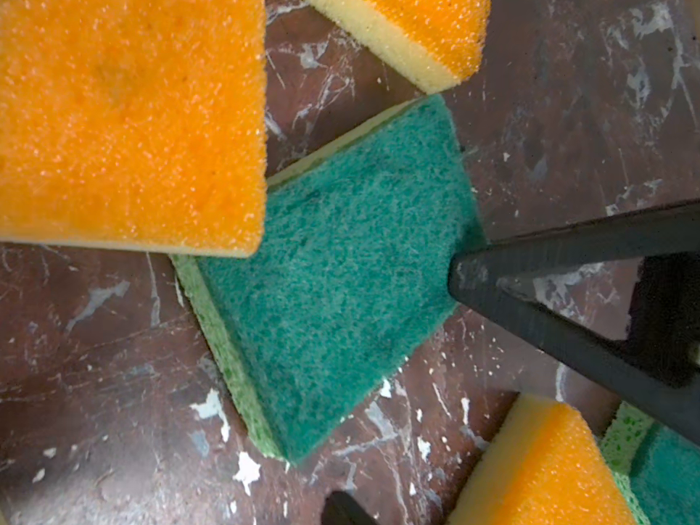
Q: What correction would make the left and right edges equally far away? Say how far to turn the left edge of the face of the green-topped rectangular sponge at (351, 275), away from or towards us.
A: turn it away from us by 46°
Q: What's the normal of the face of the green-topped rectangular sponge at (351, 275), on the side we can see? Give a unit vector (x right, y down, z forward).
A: x=0.72, y=-0.06, z=-0.70
